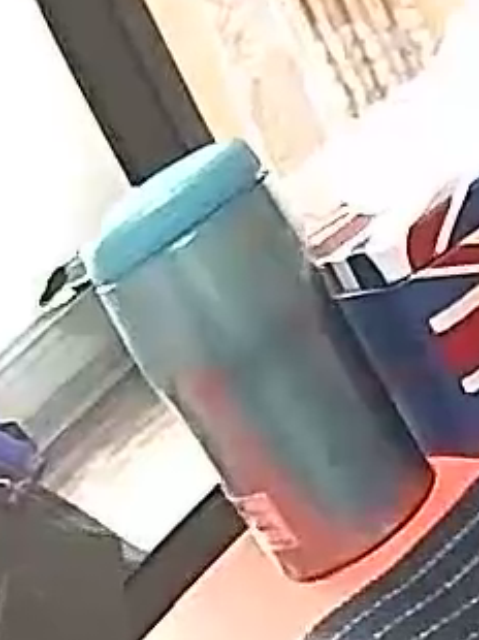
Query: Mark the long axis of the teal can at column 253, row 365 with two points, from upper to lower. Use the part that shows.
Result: column 145, row 180 and column 369, row 552
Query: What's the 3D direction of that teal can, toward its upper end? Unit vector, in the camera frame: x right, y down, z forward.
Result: (-0.53, -0.82, -0.19)
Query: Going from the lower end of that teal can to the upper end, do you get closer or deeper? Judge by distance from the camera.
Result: closer
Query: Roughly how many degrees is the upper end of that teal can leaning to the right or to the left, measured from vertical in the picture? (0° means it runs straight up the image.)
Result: 31 deg to the left
